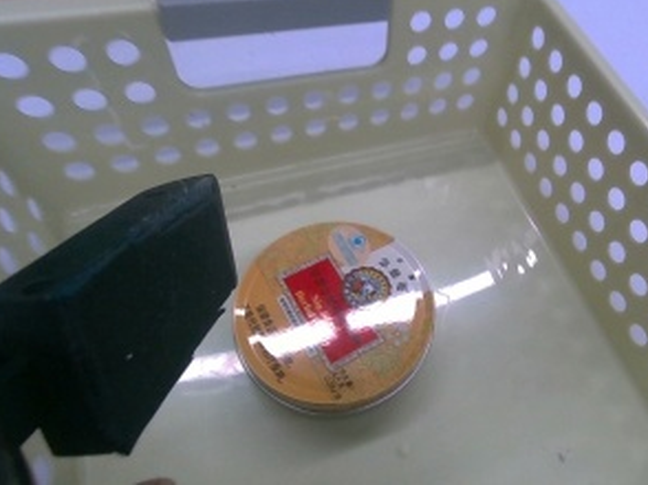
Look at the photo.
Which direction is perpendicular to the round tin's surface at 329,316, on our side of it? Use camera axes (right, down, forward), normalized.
x=-0.02, y=-0.50, z=-0.87
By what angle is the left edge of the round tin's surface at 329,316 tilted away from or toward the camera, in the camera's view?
1° away from the camera
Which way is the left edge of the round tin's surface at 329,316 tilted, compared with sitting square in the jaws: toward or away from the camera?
Toward the camera
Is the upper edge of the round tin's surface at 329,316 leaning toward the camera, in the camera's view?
Nope
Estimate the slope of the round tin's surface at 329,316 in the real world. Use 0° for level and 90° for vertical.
1°
